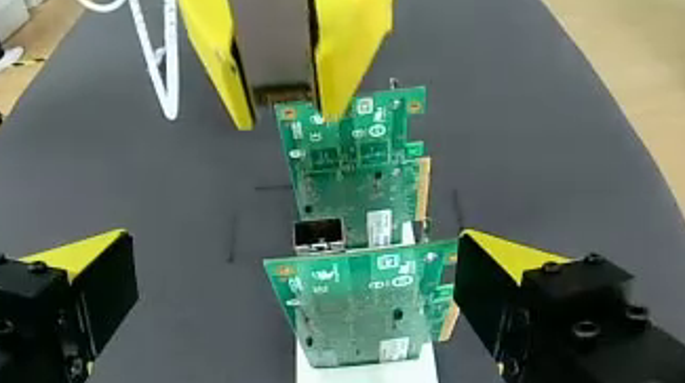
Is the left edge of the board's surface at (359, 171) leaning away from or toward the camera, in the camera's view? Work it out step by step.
Normal (right, down, forward): (0.08, 0.78, -0.63)
Result: Toward the camera
